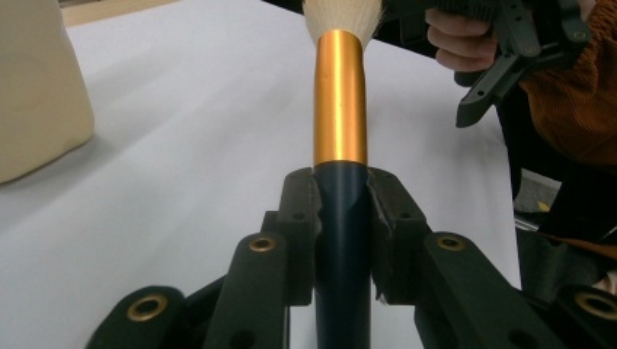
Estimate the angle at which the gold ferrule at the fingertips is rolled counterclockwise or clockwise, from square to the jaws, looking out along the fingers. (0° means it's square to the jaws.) 1 degree clockwise.
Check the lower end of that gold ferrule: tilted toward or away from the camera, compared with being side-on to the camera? Toward.
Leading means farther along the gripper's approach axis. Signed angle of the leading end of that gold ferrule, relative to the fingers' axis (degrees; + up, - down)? 60
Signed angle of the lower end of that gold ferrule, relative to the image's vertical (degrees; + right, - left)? 0
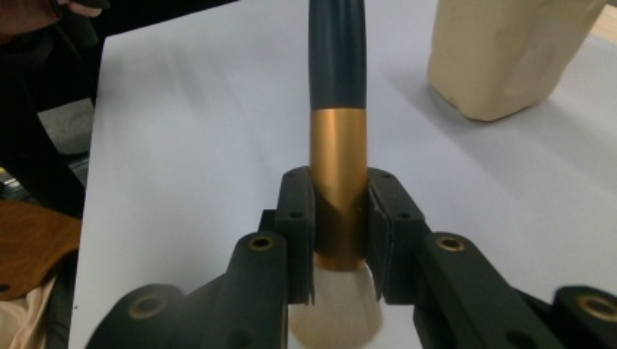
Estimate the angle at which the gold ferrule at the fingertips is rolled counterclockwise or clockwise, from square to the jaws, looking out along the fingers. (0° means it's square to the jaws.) 3 degrees counterclockwise.
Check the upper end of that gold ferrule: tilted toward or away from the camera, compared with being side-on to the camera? Toward.
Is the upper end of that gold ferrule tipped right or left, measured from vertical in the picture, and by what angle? 1 degree left.
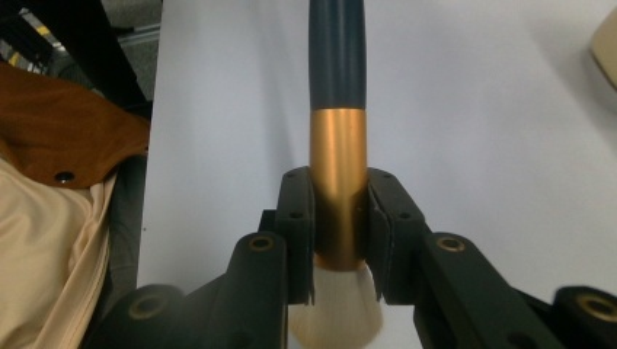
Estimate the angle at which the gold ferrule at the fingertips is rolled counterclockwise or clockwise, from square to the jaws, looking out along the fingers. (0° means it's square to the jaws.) 3 degrees counterclockwise.
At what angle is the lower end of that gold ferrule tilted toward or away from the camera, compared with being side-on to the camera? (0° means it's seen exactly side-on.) 11 degrees away.
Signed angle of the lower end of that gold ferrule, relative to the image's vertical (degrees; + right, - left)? 1
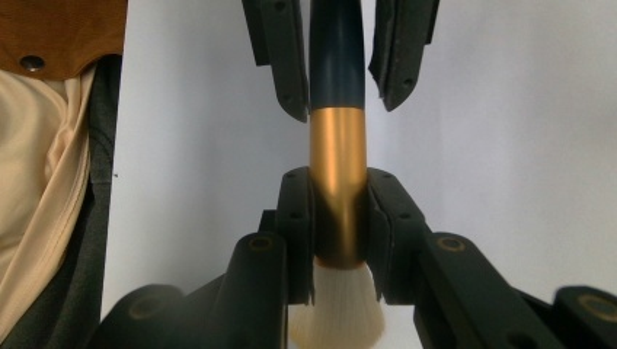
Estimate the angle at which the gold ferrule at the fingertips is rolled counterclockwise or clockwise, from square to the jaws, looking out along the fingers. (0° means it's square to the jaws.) 2 degrees counterclockwise.
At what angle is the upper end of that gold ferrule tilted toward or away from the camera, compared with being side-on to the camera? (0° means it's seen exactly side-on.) 1 degree away.
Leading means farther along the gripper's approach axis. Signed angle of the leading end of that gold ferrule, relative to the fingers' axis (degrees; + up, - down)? 69
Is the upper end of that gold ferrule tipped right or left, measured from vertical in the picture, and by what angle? 2 degrees left.
